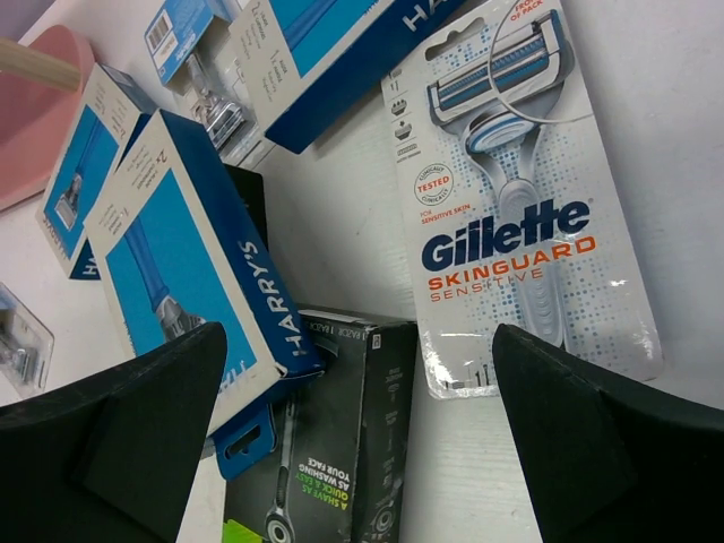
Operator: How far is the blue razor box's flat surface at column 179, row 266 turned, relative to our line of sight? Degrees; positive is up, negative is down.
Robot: 4
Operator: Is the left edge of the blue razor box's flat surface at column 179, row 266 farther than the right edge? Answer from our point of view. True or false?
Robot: True.
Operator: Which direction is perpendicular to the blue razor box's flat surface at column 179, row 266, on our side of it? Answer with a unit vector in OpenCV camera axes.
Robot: [-0.56, -0.03, -0.83]
